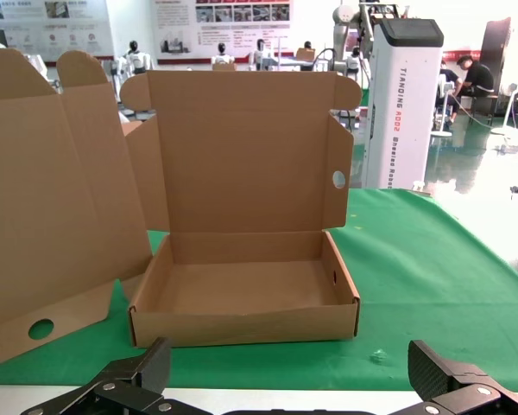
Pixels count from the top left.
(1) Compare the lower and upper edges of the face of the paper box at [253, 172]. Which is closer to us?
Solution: Upper
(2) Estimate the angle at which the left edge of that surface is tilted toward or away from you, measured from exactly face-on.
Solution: Toward by 1 degree
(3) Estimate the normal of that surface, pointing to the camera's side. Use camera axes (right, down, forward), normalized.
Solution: [0.03, 0.39, -0.92]
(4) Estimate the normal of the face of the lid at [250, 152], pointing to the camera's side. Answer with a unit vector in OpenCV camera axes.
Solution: [0.03, 0.40, -0.92]
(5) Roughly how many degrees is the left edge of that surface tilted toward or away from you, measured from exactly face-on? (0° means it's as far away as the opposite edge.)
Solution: 0 degrees
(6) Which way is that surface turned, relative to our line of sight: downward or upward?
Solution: Down
